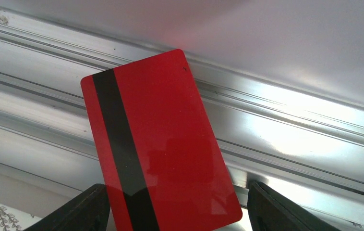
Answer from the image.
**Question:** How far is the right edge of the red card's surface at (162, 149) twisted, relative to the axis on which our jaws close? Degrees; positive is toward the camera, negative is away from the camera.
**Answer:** -2

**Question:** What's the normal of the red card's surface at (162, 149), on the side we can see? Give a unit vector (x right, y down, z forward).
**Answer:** [0.02, -0.24, -0.97]

